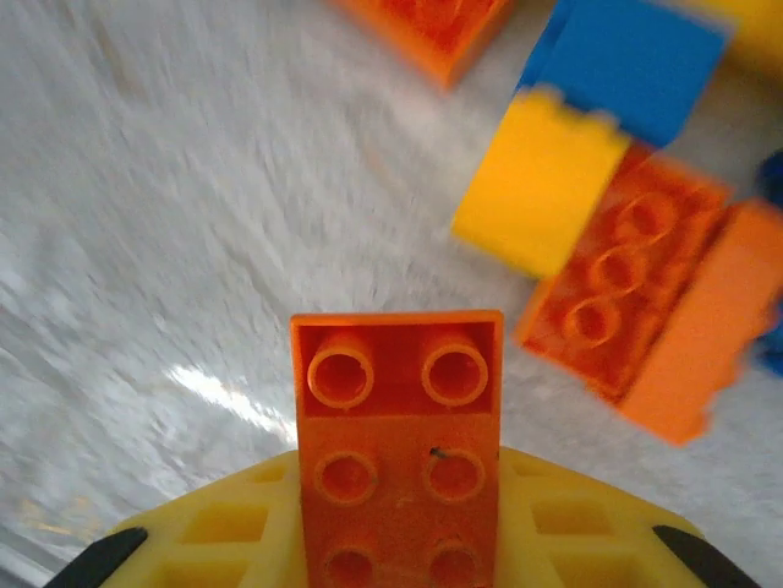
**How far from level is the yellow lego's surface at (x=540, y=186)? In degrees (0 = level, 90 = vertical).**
1°.

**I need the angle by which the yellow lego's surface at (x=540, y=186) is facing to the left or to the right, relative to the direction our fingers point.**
6° left.

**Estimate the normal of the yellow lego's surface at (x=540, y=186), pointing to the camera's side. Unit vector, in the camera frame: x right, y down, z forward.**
(-0.11, 0.03, -0.99)

